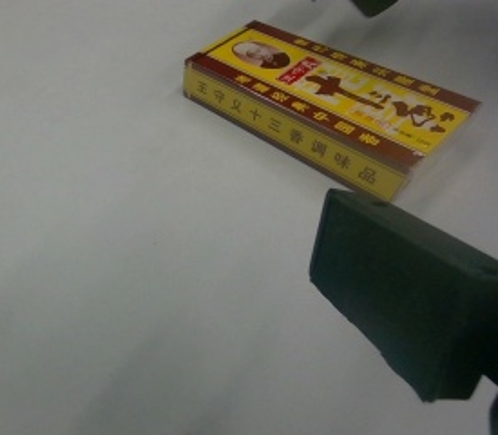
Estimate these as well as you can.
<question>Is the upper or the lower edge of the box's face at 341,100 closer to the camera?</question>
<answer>the lower edge</answer>
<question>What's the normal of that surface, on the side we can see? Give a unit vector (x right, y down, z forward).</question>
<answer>(0.15, -0.61, -0.78)</answer>
